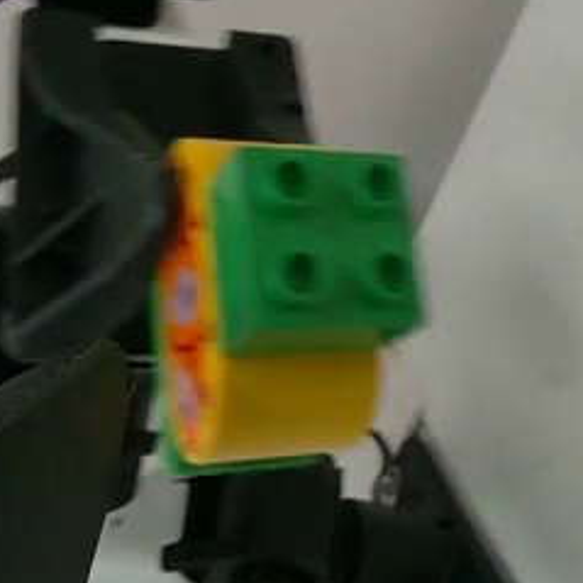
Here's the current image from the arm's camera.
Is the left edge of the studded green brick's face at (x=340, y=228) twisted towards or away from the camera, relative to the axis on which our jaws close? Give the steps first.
Normal (right, down, forward): (0.28, -0.10, -0.96)
Line between the fingertips: (0.99, -0.01, -0.14)
Result: towards
